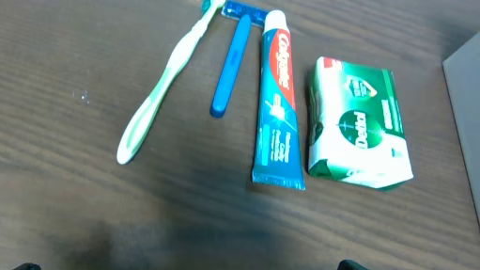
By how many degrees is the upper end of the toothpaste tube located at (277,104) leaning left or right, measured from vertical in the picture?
Left by 1 degree
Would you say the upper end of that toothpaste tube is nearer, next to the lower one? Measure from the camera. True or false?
False
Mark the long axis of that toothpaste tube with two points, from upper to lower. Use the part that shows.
(275,10) and (278,189)
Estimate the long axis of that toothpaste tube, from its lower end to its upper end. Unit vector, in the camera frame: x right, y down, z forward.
(0.02, -0.88, 0.47)
